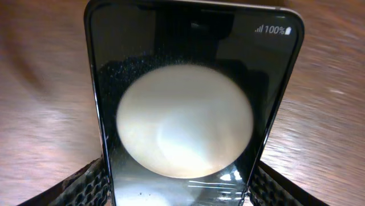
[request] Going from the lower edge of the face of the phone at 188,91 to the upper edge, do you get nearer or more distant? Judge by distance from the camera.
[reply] Nearer
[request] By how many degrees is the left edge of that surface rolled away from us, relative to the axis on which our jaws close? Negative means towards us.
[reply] 0
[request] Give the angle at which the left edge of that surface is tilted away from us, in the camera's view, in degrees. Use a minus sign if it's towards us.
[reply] -1
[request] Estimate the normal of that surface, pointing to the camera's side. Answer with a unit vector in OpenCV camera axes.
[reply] x=-0.01, y=0.42, z=-0.91
